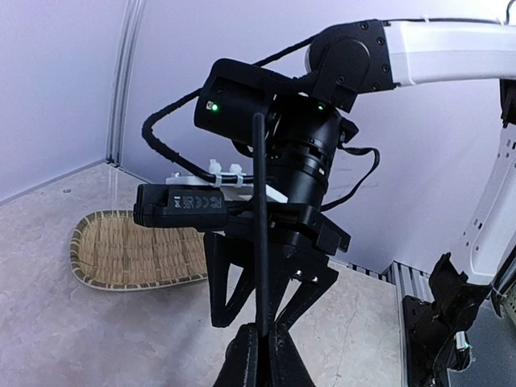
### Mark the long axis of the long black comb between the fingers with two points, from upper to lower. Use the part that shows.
column 259, row 113 and column 263, row 338

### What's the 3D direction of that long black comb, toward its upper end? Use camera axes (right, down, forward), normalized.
x=-0.01, y=-0.97, z=0.25

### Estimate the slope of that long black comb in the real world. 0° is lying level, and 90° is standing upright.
47 degrees

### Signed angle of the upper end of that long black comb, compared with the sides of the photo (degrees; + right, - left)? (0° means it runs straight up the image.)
-1

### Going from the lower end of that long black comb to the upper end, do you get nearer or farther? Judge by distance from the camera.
Farther

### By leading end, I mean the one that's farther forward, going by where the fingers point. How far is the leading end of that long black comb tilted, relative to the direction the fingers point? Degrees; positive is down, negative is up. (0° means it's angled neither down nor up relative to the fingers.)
-49

